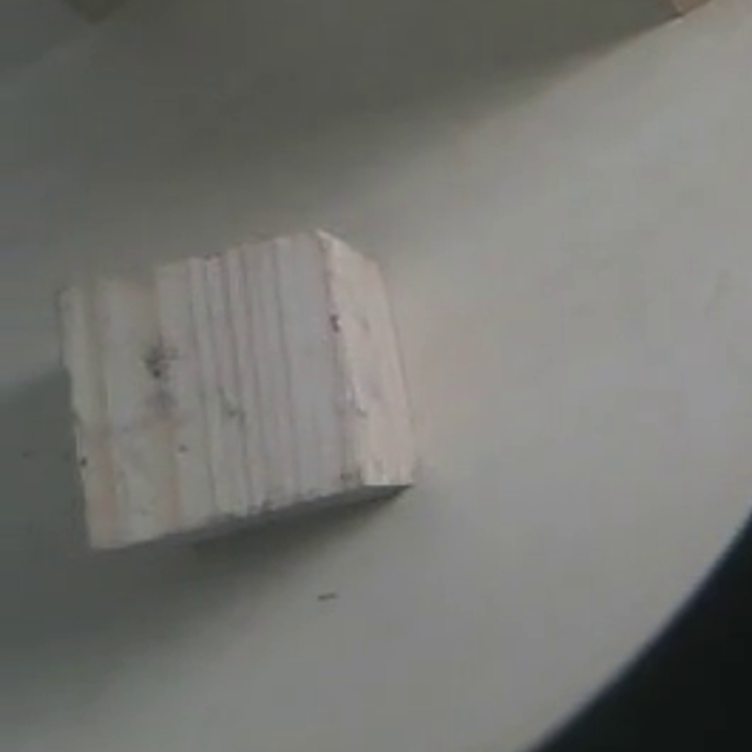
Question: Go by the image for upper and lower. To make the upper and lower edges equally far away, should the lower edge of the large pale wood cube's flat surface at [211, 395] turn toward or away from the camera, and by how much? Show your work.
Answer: Normal (right, down, forward): [-0.22, -0.11, -0.97]
Result: Turn it away from the camera by 6°.

